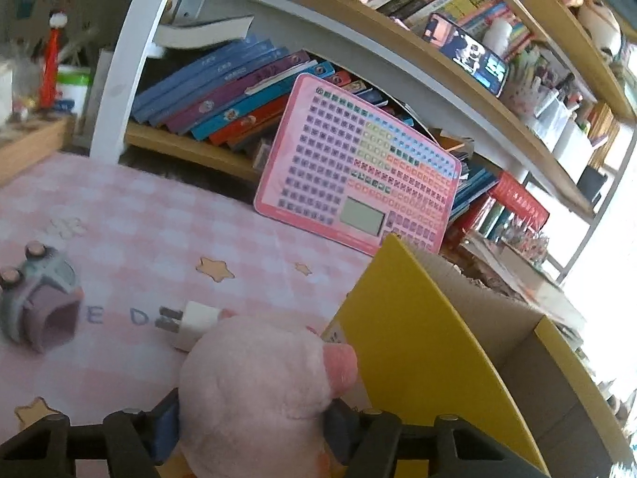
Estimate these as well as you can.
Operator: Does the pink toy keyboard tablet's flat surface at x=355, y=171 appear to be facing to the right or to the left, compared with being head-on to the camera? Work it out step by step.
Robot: Normal (right, down, forward): [0.38, 0.09, -0.92]
Result: To the right.
